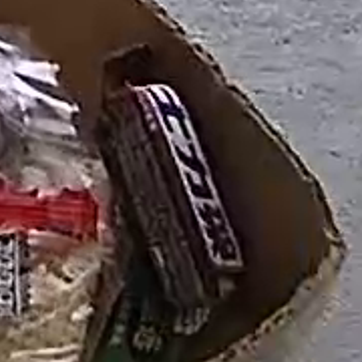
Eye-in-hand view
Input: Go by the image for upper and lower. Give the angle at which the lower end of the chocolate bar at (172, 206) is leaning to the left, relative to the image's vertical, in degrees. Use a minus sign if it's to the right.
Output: -17
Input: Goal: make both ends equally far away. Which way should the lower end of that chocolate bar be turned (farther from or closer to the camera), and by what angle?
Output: Turn it closer to the camera by 3 degrees.
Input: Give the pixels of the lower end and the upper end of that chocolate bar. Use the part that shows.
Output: (210, 331) and (133, 81)
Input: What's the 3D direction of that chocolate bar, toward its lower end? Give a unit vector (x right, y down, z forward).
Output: (0.30, 0.95, 0.03)
